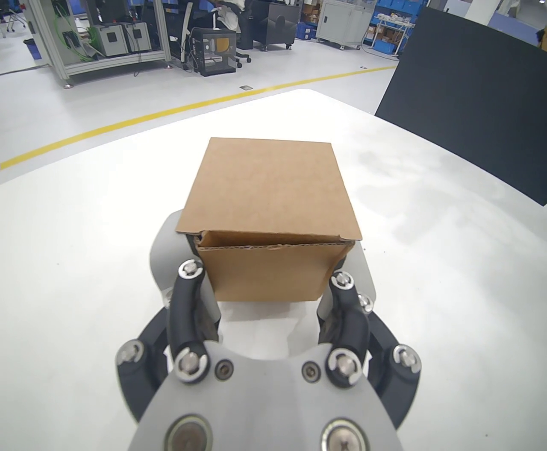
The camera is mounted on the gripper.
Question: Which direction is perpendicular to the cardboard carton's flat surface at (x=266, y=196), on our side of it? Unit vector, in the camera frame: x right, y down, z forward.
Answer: [0.07, -0.60, -0.80]

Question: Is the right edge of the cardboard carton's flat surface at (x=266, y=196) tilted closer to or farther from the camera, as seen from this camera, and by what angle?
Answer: 3 degrees farther from the camera.

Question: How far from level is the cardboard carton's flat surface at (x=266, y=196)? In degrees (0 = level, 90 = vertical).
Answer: 4 degrees.

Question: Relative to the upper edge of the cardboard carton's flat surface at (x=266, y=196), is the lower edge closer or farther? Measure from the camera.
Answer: Closer.

